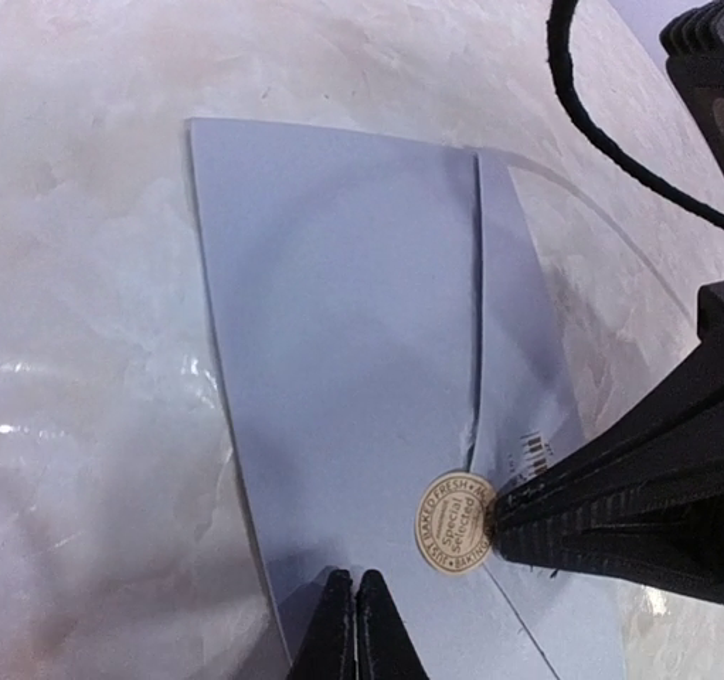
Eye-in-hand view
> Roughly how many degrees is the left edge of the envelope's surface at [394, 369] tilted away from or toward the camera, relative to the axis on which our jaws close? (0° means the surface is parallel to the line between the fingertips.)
28° toward.
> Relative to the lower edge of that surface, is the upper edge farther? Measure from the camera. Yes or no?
Yes.
